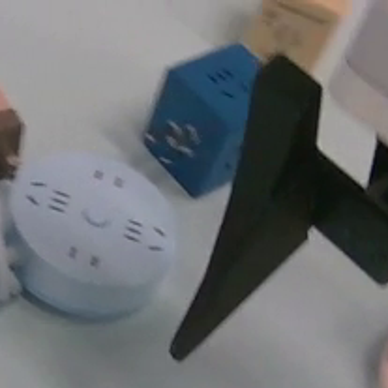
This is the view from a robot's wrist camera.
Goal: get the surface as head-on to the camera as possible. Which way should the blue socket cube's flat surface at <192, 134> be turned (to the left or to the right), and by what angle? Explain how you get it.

Normal (right, down, forward): x=-0.65, y=0.31, z=-0.70
Result: Turn it to the right by 42 degrees

